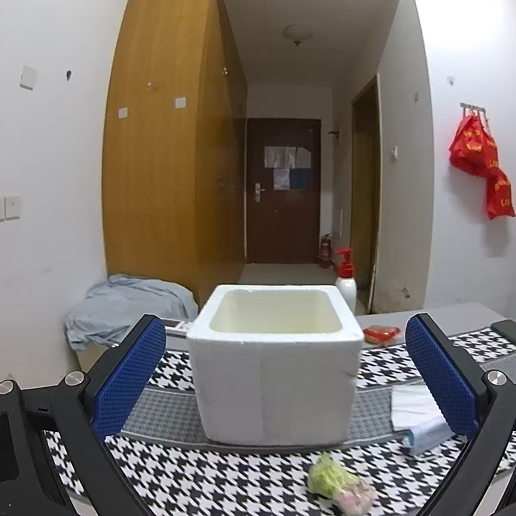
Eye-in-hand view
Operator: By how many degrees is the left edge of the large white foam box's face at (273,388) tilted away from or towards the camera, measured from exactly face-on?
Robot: 1 degree away from the camera.
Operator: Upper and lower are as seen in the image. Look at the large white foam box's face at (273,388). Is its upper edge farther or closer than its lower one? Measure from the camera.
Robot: Closer.
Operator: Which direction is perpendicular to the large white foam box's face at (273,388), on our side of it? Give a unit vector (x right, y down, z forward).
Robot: (-0.06, 0.23, -0.97)
